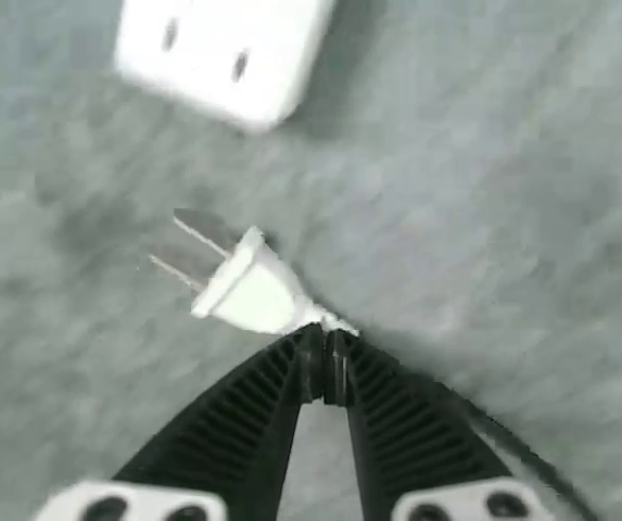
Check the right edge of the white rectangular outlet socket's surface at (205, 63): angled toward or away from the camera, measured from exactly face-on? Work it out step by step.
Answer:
Normal (right, down, forward): (-0.17, 0.45, -0.88)
Result: Toward.
